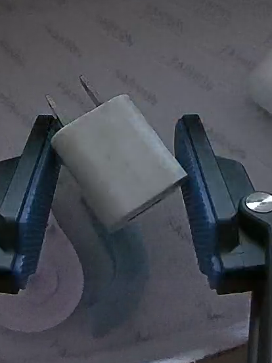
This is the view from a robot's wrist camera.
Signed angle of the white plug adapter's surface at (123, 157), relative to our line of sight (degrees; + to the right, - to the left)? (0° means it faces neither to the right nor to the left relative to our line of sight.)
0
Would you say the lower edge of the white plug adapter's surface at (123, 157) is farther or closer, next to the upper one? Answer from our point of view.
Closer.
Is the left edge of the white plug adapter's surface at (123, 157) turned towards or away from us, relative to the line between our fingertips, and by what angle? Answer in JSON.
{"direction": "away", "degrees": 1}
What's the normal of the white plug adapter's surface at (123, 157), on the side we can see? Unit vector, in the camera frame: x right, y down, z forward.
(0.03, -0.23, -0.97)
